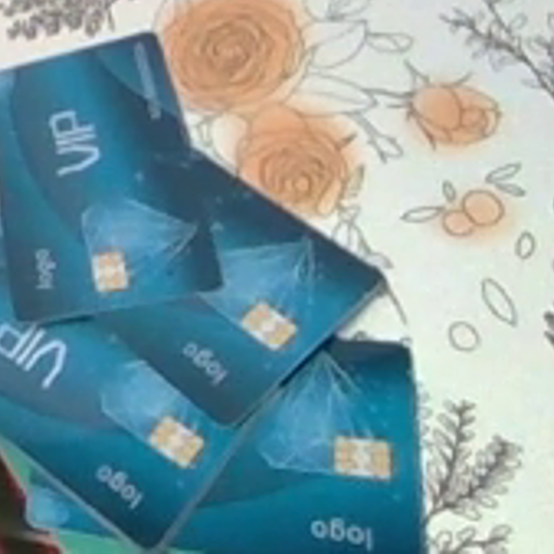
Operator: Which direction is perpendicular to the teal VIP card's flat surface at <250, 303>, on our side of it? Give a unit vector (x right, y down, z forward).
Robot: x=-0.23, y=-0.45, z=-0.86
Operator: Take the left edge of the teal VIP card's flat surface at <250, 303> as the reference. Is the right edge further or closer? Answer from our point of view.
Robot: Closer.
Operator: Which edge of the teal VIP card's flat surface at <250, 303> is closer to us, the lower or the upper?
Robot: The lower edge.
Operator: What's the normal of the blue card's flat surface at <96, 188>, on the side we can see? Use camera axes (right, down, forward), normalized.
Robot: x=-0.25, y=-0.45, z=-0.85
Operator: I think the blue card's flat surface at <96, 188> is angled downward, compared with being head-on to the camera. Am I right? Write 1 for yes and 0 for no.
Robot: 0
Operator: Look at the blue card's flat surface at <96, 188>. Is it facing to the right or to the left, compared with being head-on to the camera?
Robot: To the left.
